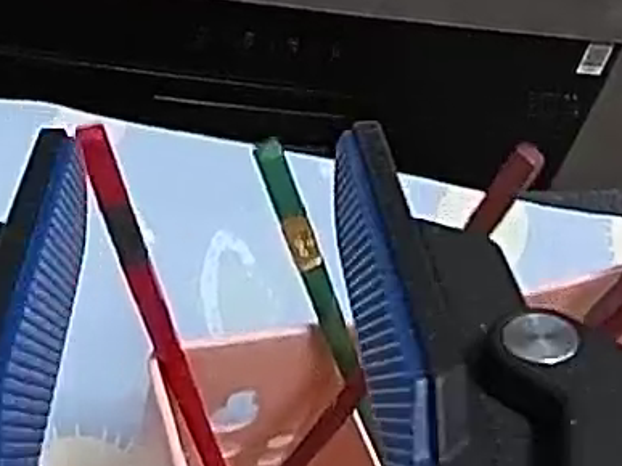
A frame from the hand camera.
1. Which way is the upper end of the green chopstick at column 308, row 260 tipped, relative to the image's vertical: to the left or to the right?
Left
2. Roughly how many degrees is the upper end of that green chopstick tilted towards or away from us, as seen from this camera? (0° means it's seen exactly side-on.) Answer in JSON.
{"direction": "towards", "degrees": 42}
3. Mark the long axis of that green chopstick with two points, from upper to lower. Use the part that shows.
column 263, row 140 and column 354, row 379
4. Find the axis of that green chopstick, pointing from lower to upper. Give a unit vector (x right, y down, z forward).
(-0.26, -0.72, -0.64)
